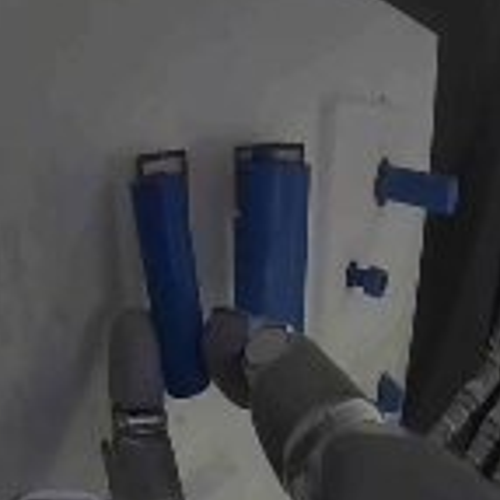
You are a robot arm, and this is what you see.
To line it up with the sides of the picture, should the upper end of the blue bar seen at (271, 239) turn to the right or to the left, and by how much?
Turn it 1 degree to the left.

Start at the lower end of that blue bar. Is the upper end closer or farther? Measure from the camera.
Closer.

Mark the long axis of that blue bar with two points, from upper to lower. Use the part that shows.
(273, 148) and (269, 330)

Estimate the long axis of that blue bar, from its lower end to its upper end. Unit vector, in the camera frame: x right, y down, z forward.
x=0.01, y=-0.98, z=-0.22

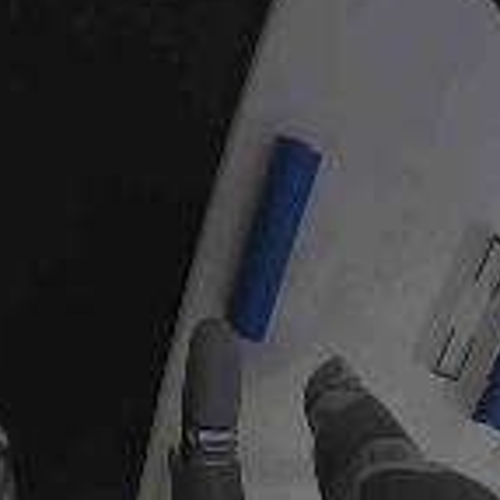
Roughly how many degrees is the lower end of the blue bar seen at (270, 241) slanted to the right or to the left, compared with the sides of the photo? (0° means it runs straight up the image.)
17 degrees to the left.

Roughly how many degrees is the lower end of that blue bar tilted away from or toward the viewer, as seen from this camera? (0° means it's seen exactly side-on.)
7 degrees away from the viewer.

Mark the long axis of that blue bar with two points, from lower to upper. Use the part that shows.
(241, 338) and (300, 142)

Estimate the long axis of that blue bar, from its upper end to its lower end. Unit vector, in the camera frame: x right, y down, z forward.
x=-0.33, y=0.93, z=0.14

